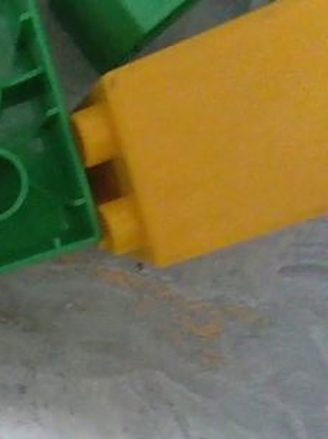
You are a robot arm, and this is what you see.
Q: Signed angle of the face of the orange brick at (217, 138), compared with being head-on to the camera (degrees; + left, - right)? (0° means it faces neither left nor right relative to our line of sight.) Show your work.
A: Normal (right, down, forward): [0.27, 0.04, -0.96]
Result: -19
